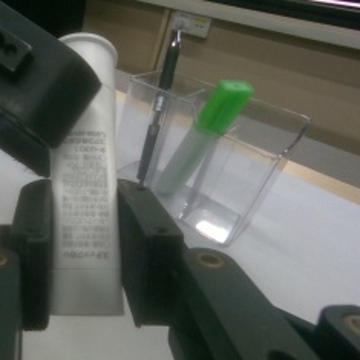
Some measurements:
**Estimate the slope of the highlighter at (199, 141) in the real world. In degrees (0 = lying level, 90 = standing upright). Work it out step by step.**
Ends: lower (162, 196); upper (241, 80)
Axis, upper to lower (right, down, forward): (-0.47, 0.72, 0.51)
Up: (0.30, -0.83, -0.47)
Result: 78°

